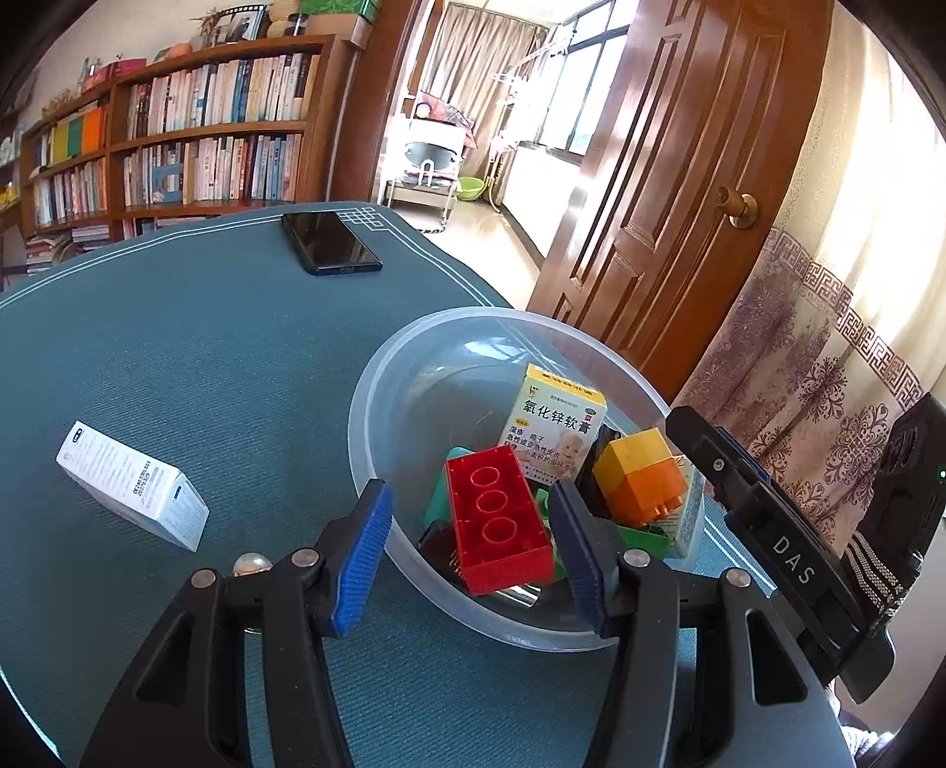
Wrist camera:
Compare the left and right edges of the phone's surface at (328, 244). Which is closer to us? left
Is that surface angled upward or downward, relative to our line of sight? up
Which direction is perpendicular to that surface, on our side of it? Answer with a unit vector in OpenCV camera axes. [0.31, -0.71, -0.64]
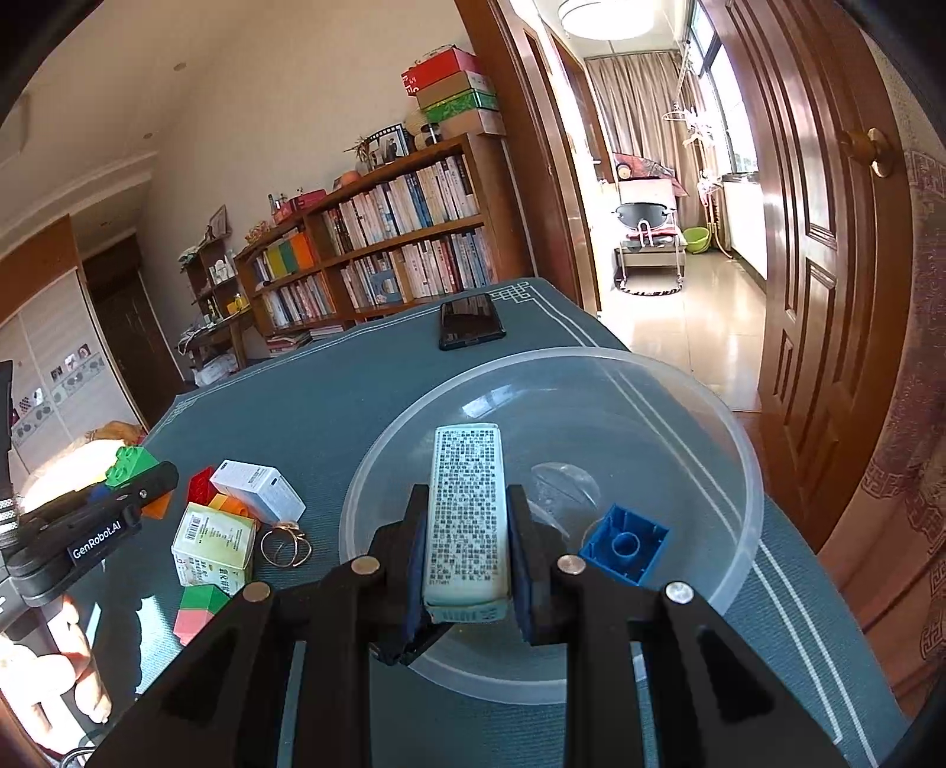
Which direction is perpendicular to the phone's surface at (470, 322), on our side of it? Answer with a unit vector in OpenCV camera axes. [-0.22, -0.83, -0.51]
